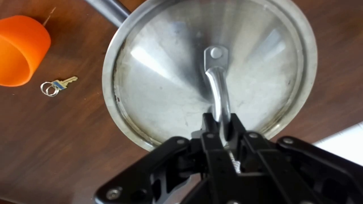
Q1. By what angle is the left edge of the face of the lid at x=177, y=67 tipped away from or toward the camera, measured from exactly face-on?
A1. away from the camera by 2 deg

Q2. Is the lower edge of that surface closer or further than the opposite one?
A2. further

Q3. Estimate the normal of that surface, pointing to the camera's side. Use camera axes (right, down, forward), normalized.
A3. x=-0.01, y=0.47, z=-0.88

